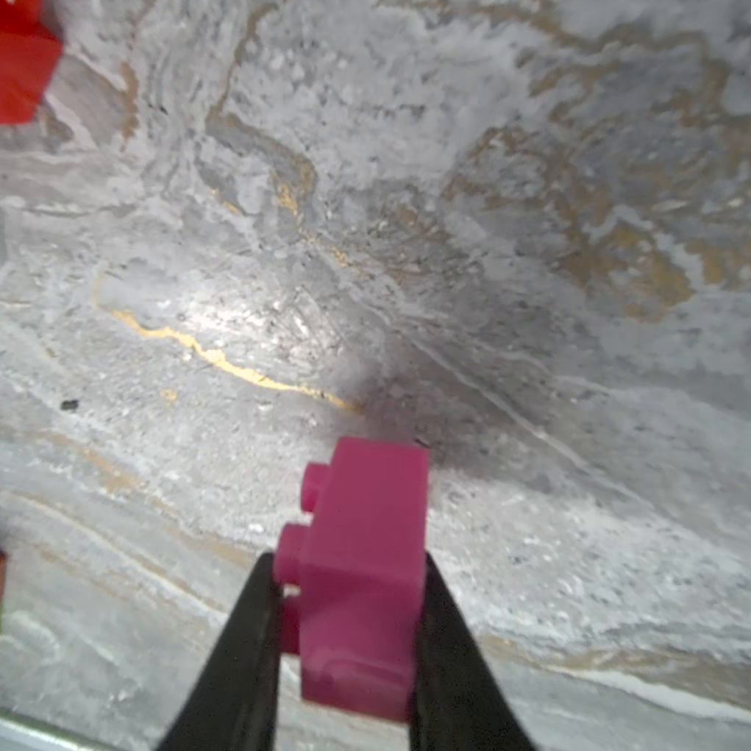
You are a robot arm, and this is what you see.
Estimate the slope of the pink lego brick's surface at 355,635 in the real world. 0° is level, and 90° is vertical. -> 9°
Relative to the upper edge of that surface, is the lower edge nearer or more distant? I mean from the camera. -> more distant
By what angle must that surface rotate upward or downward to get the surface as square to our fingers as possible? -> turn it down by 16°
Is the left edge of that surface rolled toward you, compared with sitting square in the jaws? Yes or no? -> no
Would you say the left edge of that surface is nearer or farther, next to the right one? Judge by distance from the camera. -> farther
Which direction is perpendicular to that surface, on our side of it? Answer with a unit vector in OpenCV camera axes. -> [-0.10, 0.31, -0.94]
